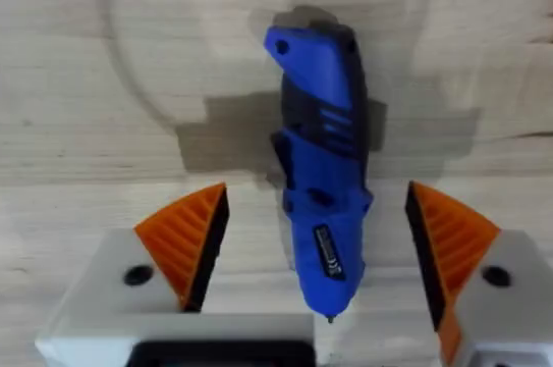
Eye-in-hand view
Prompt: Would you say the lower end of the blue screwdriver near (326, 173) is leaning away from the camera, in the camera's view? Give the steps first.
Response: Ends: lower (333, 322); upper (319, 22)
Axis, upper to lower (right, down, forward): (0.11, 0.85, 0.51)
Result: yes

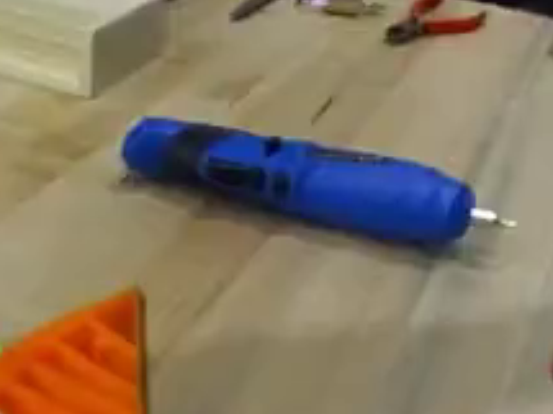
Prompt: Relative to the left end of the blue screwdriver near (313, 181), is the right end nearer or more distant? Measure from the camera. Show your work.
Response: Ends: right (515, 225); left (124, 140)
Axis, left to right (right, down, forward): (0.95, 0.23, -0.19)
Result: nearer

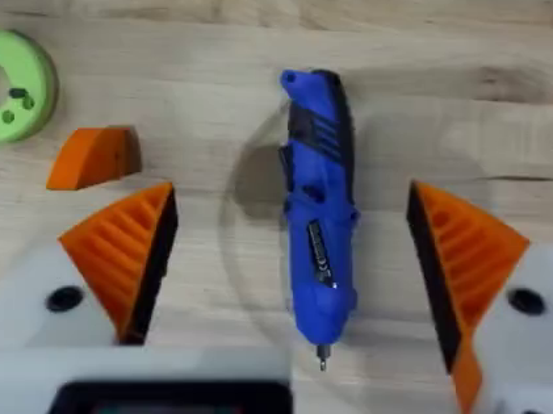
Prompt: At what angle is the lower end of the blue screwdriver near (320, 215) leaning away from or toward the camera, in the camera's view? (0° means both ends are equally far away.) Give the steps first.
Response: Ends: lower (323, 369); upper (318, 69)
Axis, upper to lower (right, down, forward): (0.02, 0.99, 0.10)
Result: away by 8°

